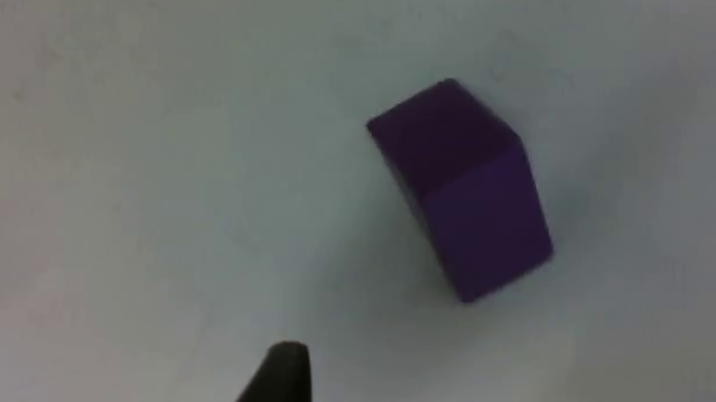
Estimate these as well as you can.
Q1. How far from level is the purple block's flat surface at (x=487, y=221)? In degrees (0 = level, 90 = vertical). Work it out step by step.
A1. Normal (right, down, forward): x=0.39, y=0.47, z=-0.79
Up: x=-0.01, y=-0.15, z=-0.99
Result: 45°

